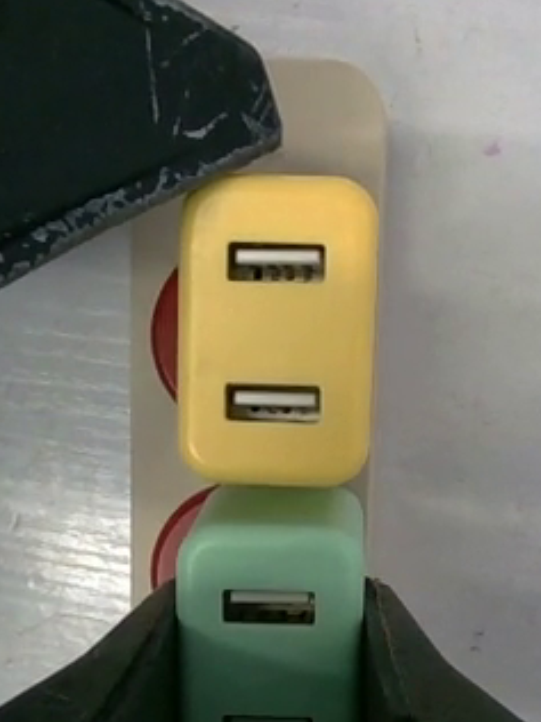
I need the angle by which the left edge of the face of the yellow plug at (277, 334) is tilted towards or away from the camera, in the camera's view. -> 5 deg away from the camera
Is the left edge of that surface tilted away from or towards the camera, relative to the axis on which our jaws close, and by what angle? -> 3 deg away from the camera
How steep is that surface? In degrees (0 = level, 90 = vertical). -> 1 deg
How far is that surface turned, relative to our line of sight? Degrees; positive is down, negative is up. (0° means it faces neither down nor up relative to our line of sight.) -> 2
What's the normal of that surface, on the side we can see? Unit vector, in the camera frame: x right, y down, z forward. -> x=-0.10, y=0.06, z=-0.99
